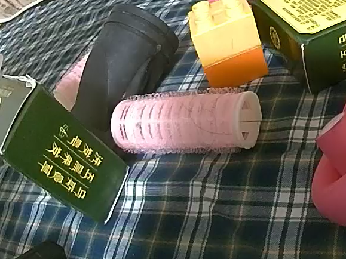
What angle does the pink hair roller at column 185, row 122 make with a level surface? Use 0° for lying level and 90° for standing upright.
0°
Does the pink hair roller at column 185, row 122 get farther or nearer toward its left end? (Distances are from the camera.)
farther
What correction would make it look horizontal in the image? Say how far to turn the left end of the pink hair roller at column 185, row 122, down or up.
turn it 5° up
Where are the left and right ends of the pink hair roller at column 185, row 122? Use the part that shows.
column 111, row 129 and column 261, row 117
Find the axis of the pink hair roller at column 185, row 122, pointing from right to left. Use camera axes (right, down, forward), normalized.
x=-0.82, y=0.05, z=0.57
